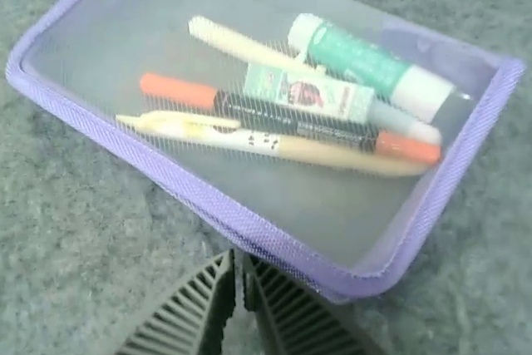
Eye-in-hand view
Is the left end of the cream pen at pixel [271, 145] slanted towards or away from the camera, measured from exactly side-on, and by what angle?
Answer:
6 degrees away
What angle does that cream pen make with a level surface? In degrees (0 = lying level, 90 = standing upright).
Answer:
3 degrees
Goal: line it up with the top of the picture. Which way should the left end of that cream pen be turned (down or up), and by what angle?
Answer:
Turn it 10 degrees down
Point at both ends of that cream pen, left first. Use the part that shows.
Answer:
[115, 117] and [427, 173]
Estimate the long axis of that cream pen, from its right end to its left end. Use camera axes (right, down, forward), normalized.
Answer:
[-0.98, -0.18, 0.08]
